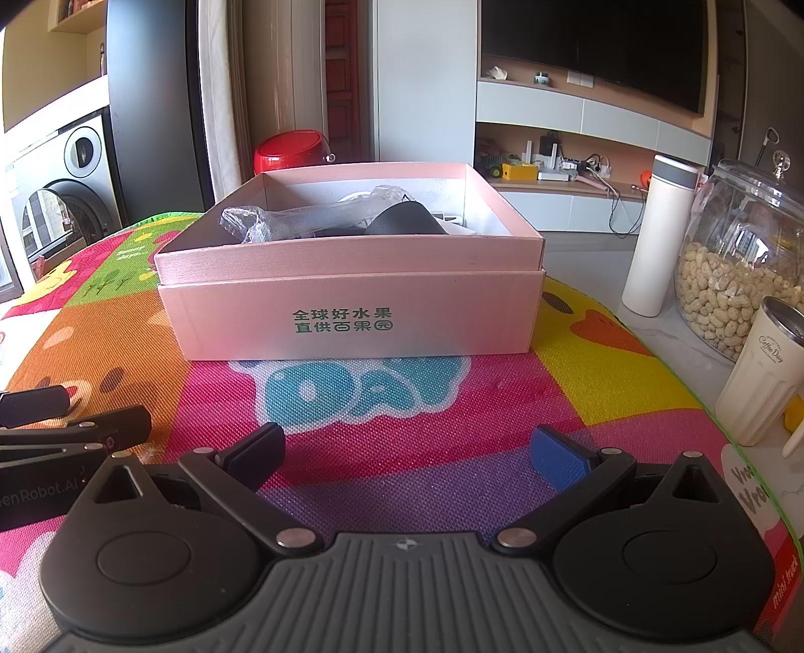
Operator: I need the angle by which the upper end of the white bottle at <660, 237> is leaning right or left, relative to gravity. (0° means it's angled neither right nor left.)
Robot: Left by 1 degree
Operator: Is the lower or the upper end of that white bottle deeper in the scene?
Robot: The lower end
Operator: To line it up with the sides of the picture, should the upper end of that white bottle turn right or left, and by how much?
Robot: Turn it left by 14 degrees
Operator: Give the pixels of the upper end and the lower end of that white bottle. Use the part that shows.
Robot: <676, 160> and <637, 313>
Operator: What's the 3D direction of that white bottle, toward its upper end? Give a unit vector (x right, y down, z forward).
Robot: [-0.01, -0.83, -0.56]
